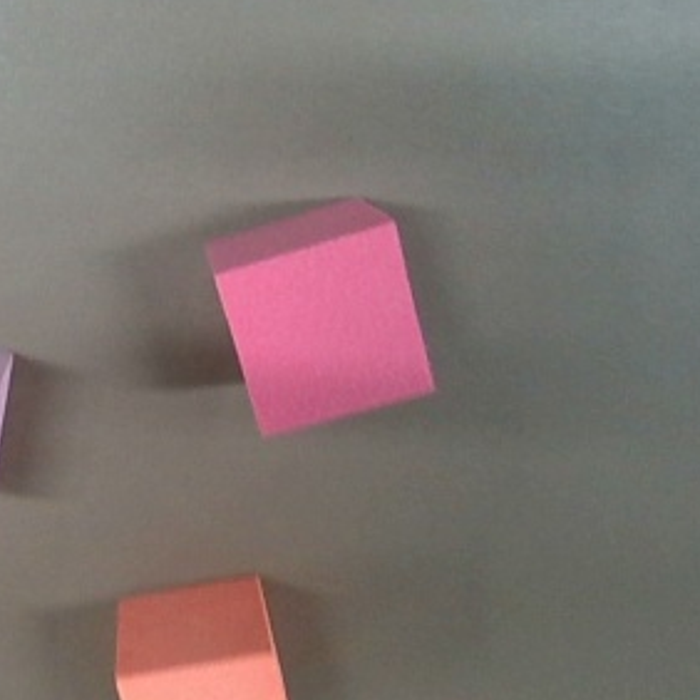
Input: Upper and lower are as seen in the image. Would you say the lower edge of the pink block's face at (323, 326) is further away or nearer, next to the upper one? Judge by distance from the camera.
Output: further away
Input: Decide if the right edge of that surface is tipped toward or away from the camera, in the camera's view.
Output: away
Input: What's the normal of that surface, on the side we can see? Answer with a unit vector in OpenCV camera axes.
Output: (0.20, 0.29, -0.94)
